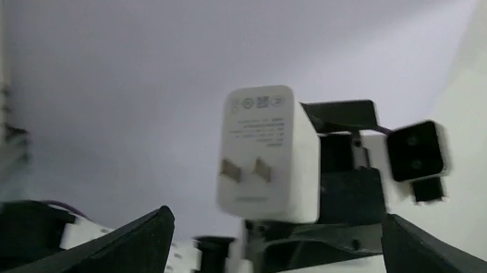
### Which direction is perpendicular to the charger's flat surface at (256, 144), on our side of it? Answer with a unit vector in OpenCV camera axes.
(-0.37, -0.32, -0.87)

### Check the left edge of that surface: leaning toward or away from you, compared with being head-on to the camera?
Away.

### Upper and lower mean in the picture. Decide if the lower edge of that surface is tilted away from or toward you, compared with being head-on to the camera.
Toward.

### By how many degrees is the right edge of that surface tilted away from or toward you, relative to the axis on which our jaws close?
14 deg toward.

